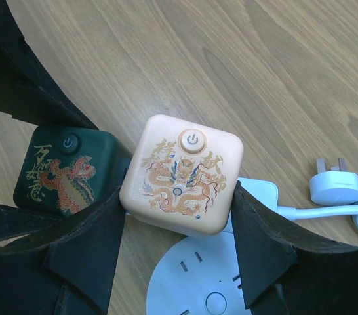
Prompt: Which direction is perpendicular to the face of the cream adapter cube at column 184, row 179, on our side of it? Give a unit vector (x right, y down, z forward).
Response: [0.00, -0.27, -0.96]

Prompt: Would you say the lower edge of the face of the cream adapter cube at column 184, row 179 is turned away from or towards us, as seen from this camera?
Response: towards

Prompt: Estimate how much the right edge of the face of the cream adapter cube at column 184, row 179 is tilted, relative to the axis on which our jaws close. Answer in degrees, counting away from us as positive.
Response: 3

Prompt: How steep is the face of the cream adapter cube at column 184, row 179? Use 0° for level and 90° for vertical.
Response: 6 degrees

